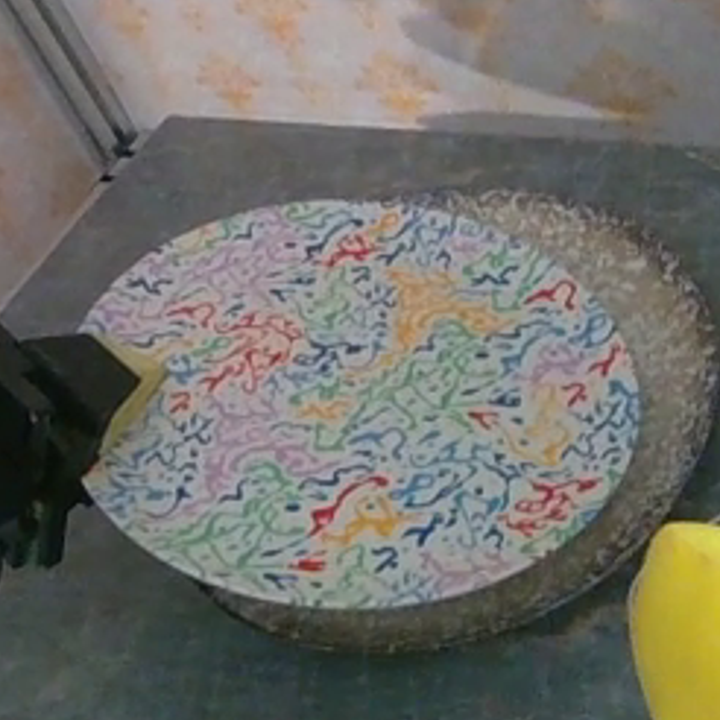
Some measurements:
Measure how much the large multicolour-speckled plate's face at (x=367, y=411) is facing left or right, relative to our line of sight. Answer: Left by 2 deg.
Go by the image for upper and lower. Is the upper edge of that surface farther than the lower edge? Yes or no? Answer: Yes.
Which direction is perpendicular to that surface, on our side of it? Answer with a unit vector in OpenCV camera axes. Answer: x=-0.03, y=-0.72, z=-0.70
